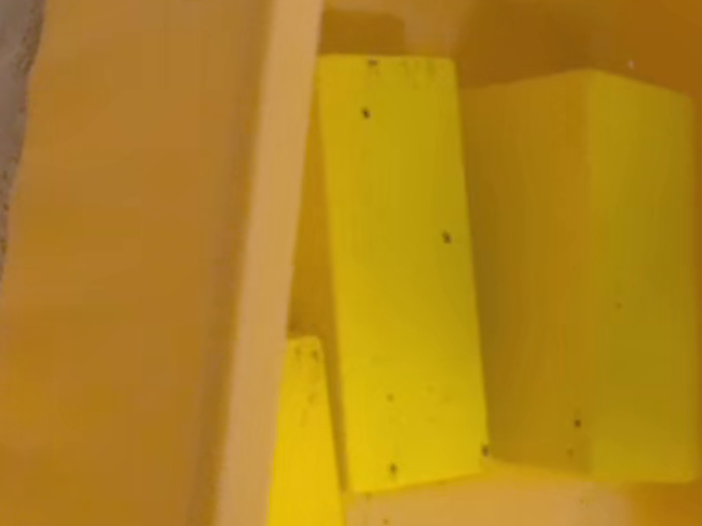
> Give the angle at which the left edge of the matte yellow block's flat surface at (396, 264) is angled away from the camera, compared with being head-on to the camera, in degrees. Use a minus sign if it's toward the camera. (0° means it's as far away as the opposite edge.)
-54
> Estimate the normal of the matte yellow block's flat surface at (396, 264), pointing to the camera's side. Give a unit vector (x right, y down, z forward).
(0.79, -0.04, -0.61)
